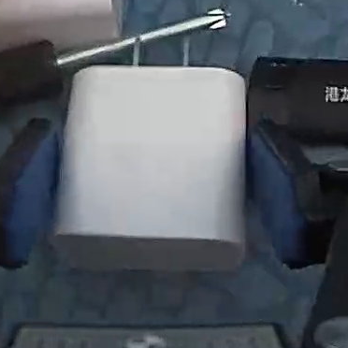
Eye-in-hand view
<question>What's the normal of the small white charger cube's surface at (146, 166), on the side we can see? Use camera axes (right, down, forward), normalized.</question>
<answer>[-0.02, -0.33, -0.94]</answer>
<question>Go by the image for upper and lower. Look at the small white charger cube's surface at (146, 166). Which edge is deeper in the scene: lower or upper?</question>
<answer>upper</answer>
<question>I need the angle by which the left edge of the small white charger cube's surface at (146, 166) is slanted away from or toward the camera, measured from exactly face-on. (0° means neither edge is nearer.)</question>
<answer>away by 3°</answer>
